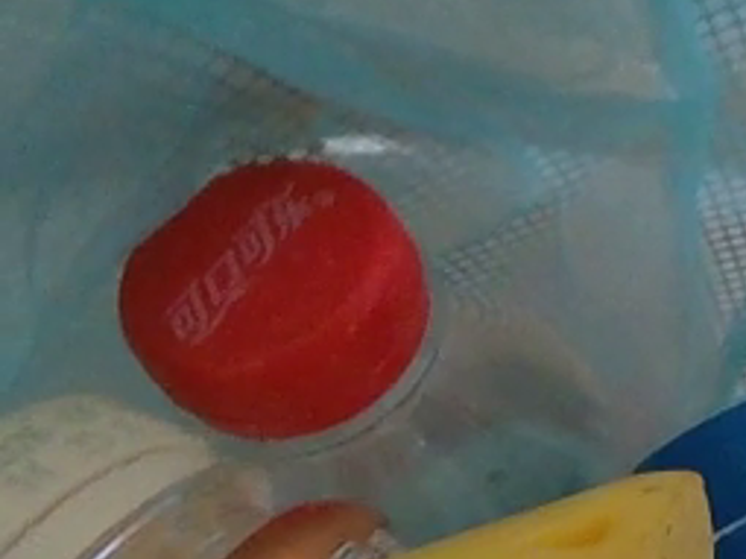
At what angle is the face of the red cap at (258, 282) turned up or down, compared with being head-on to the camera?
19° up

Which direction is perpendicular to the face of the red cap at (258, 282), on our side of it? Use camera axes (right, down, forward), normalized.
(-0.06, -0.33, -0.94)

